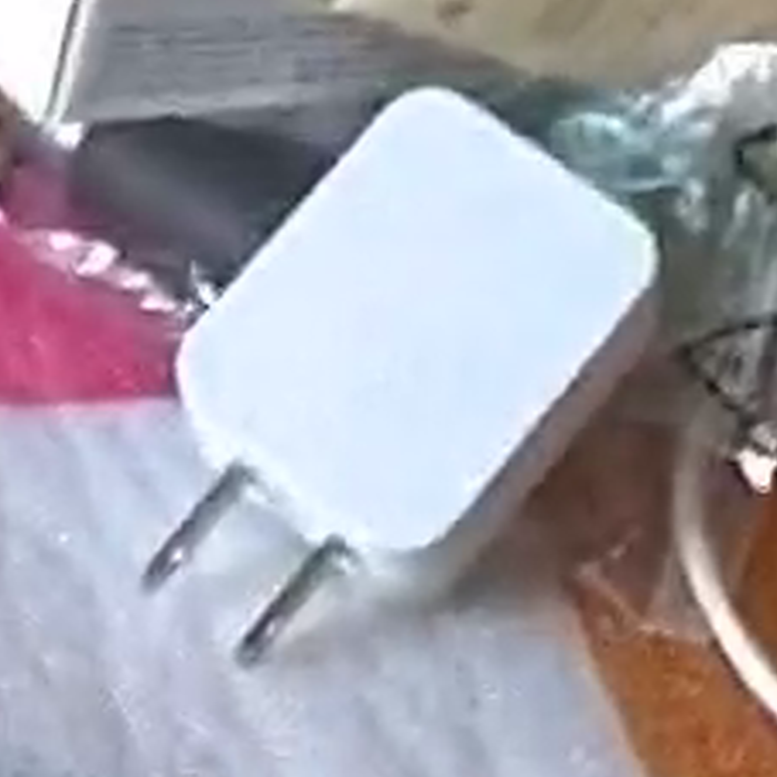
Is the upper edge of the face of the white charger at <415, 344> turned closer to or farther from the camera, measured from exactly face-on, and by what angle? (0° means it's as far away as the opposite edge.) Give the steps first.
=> Normal (right, down, forward): x=-0.05, y=-0.29, z=-0.96
Result: farther by 18 degrees
